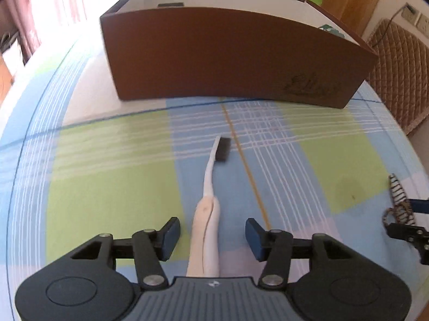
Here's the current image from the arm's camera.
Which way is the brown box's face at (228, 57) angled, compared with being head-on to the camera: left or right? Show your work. Normal (right, down, forward): [0.10, 0.87, -0.49]
Result: Right
